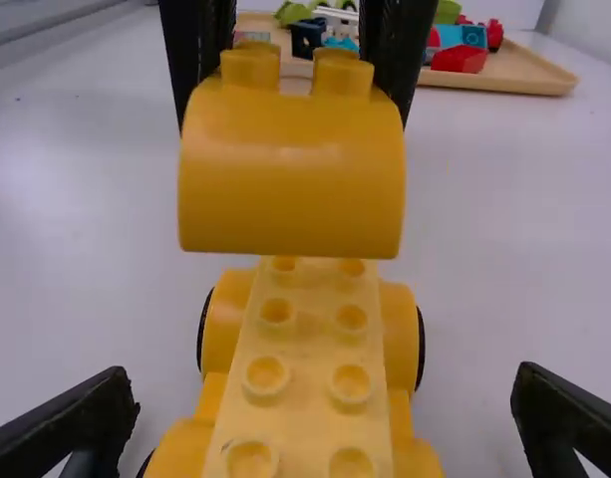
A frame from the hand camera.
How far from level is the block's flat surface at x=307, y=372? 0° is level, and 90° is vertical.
1°
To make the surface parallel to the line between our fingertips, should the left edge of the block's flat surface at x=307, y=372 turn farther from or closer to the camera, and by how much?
turn it 4° farther from the camera
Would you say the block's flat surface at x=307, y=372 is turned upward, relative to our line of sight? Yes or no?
yes
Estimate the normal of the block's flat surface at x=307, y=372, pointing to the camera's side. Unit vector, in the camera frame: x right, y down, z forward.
(0.03, -0.78, -0.62)
